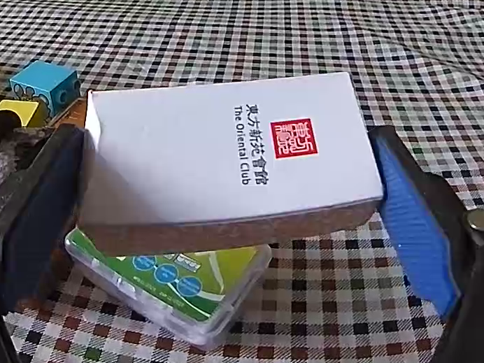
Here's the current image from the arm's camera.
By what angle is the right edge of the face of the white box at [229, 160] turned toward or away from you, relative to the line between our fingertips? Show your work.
Normal (right, down, forward): [0.02, -0.35, -0.94]
Line between the fingertips: [1.00, -0.01, 0.05]
Result: 1 degree toward me.
